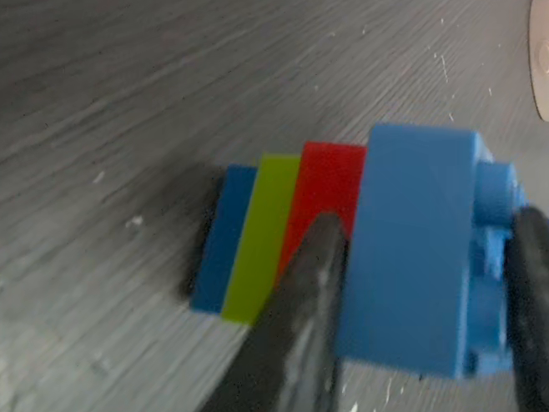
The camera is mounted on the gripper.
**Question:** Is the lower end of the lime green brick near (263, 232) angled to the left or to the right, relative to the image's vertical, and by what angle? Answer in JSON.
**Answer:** {"direction": "left", "degrees": 13}

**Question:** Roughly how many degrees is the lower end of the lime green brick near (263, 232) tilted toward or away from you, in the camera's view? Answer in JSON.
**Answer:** {"direction": "away", "degrees": 12}

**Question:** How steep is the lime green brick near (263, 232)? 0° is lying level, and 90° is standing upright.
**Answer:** 10 deg.

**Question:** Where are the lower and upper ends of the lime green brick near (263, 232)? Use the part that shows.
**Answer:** (241, 323) and (282, 152)

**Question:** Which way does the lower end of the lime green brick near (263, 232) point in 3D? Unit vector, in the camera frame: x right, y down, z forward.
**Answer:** [-0.21, 0.96, 0.17]

